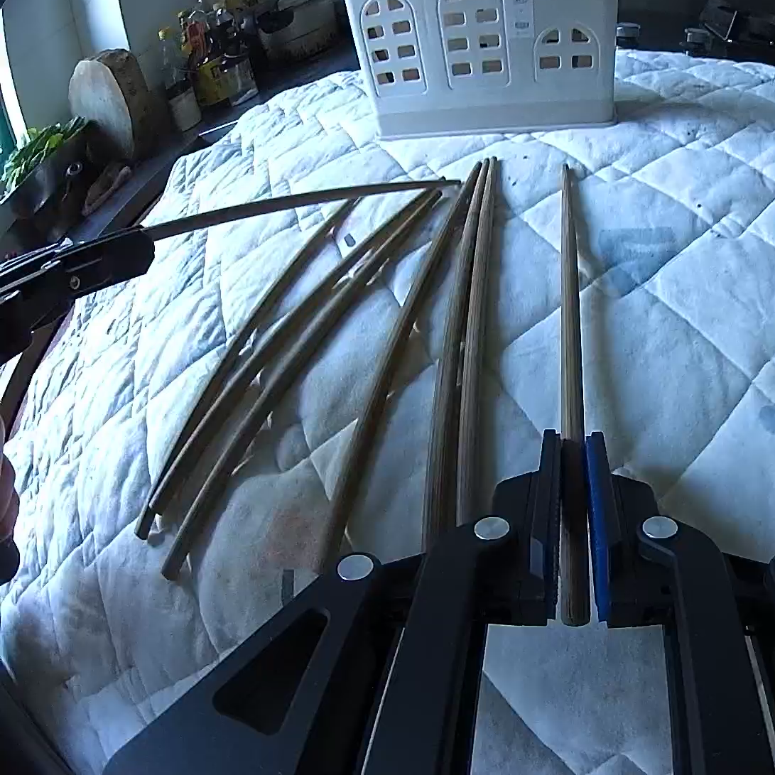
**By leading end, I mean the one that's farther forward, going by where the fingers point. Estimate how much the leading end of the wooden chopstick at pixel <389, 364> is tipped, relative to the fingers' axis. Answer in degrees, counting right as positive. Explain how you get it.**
Ends: upper <480, 162>; lower <325, 573>
Axis, lower to upper (right, down, forward): [0.32, -0.84, 0.44]
Fingers: [0.37, -0.37, 0.85]
Result: 7

